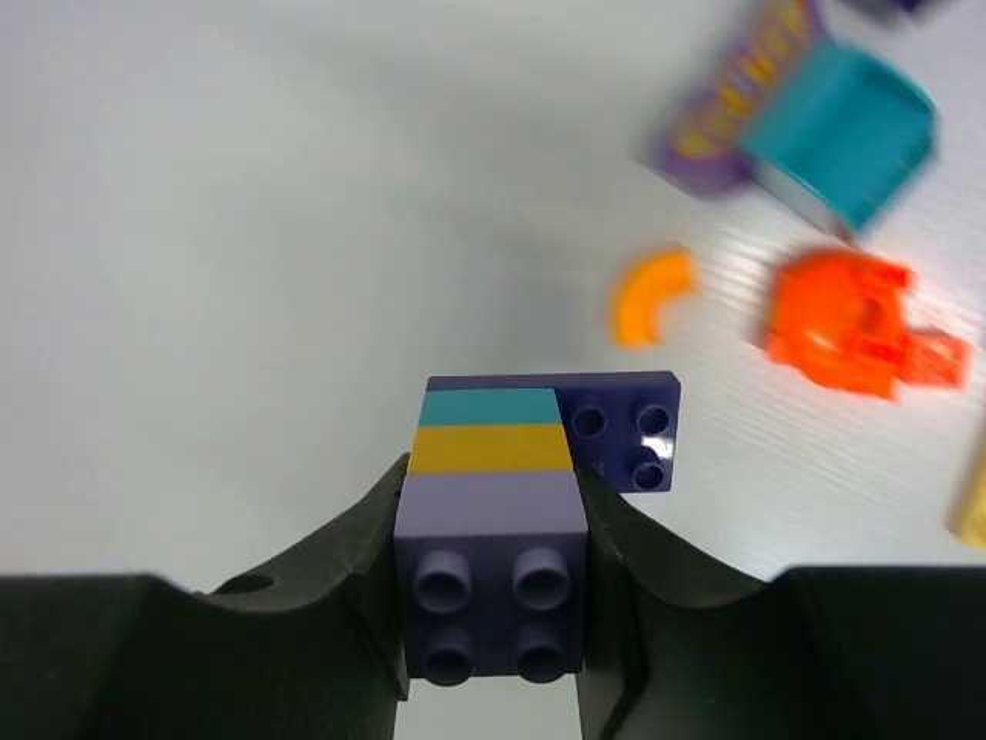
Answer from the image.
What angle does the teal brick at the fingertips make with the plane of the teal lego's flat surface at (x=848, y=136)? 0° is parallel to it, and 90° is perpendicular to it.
1°
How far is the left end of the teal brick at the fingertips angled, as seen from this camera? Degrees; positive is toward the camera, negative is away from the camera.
-5
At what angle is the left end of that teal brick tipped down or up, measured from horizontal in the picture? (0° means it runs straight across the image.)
down by 1°
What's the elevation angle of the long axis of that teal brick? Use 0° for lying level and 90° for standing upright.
11°
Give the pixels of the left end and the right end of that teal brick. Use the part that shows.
(x=419, y=409) and (x=559, y=406)
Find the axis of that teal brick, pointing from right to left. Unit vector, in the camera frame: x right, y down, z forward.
x=-1.00, y=0.02, z=0.09
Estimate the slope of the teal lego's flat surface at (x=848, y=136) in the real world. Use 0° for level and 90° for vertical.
11°
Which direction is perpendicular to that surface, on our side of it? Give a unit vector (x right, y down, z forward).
x=-0.09, y=0.19, z=-0.98
